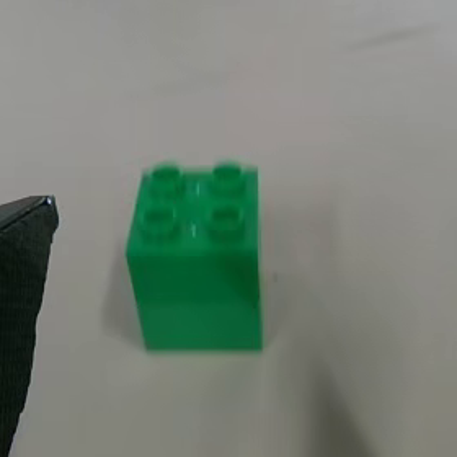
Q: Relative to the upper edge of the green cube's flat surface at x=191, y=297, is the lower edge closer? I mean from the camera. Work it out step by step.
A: Normal (right, down, forward): (-0.06, 0.62, -0.78)
Result: no
